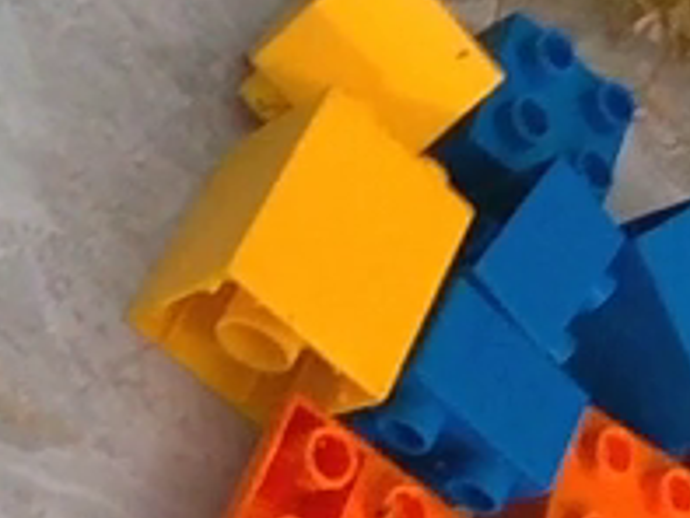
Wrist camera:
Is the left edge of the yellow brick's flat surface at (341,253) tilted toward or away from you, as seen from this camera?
Toward.
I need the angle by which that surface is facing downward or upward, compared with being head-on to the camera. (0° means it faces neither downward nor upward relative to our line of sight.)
19 degrees up.
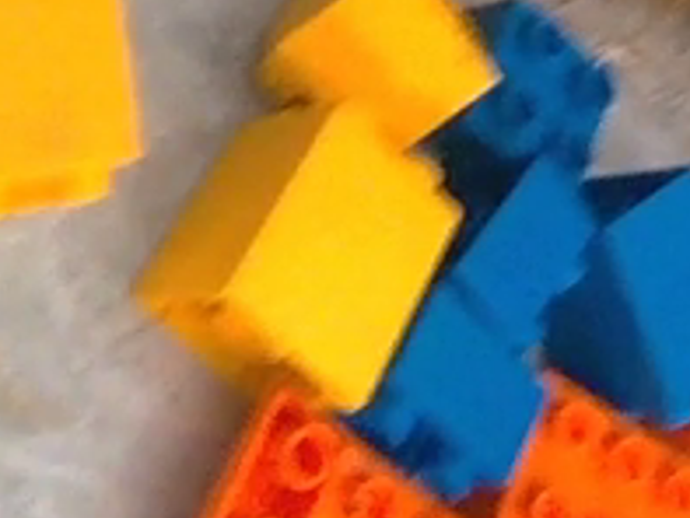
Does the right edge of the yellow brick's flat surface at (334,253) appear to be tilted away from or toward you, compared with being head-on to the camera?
Away.
